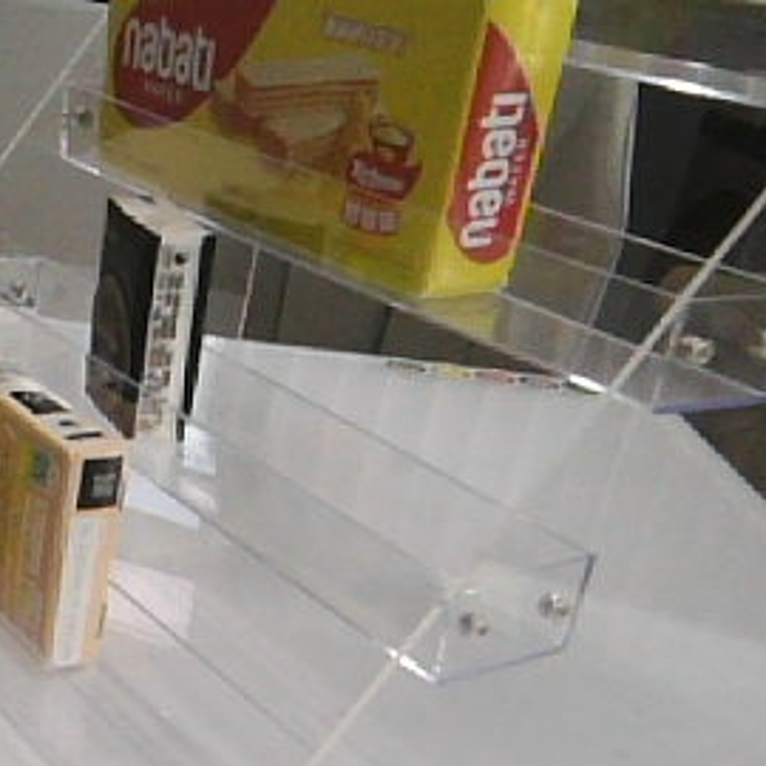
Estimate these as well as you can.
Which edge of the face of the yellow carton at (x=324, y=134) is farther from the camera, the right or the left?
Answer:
Left
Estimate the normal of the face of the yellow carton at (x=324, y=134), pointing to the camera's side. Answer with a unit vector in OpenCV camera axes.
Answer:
[-0.72, 0.10, -0.69]
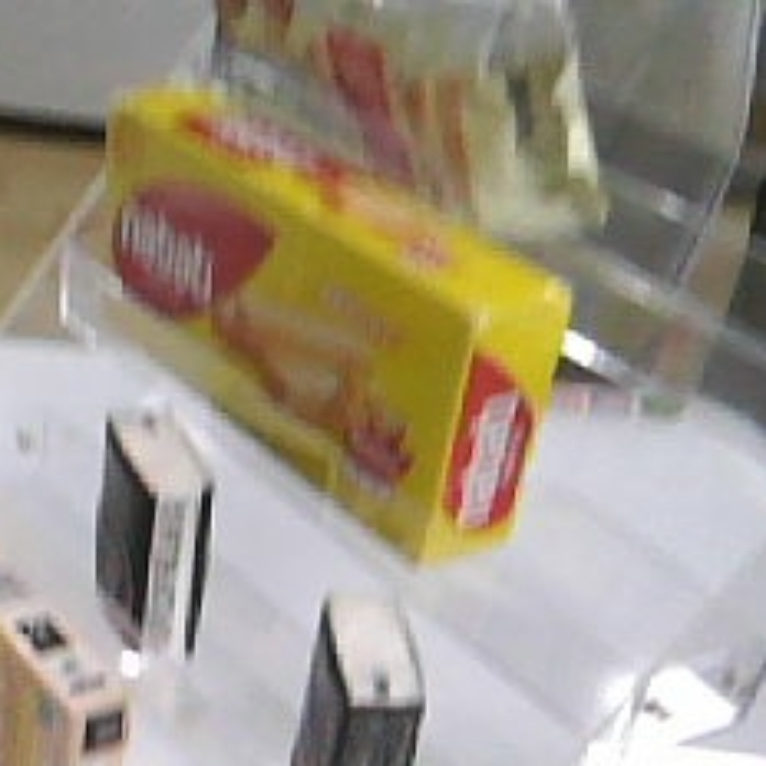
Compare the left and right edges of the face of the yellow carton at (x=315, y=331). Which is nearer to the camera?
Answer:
Right
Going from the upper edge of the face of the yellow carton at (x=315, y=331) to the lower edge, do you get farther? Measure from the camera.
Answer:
Yes
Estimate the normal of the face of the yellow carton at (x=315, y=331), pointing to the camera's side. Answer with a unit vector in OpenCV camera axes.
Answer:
[-0.75, 0.20, -0.63]
